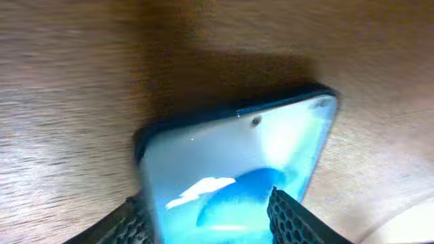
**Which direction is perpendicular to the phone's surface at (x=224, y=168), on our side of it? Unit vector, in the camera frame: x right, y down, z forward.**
x=0.23, y=0.49, z=-0.84

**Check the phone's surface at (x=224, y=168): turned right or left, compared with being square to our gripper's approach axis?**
Right

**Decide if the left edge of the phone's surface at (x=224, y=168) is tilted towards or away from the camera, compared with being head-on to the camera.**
Towards the camera

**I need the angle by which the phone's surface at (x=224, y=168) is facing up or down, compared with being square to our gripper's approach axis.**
Down by 4°

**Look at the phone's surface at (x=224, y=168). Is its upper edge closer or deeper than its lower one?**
Closer

